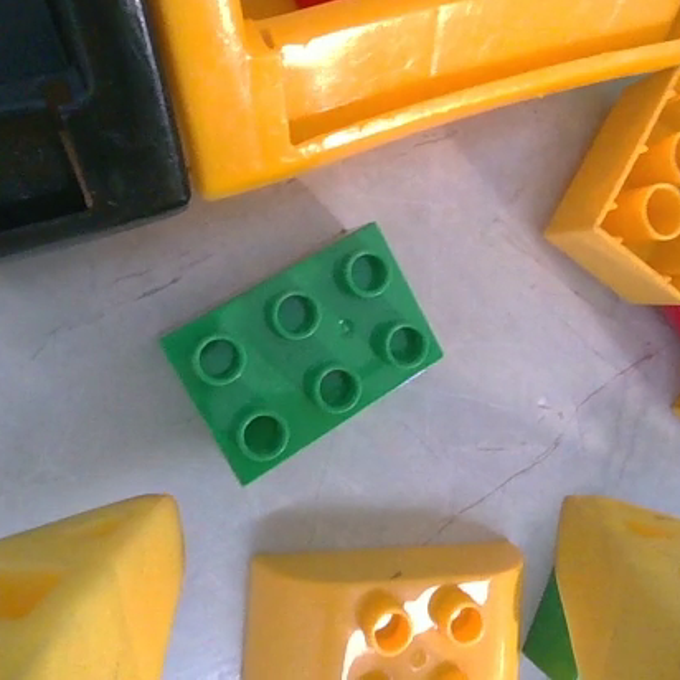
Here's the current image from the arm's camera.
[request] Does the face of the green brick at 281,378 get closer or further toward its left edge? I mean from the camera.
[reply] closer
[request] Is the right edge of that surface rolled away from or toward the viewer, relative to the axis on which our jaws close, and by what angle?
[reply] away by 18°
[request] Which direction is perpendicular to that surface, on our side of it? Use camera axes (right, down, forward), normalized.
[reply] x=0.27, y=0.06, z=-0.96
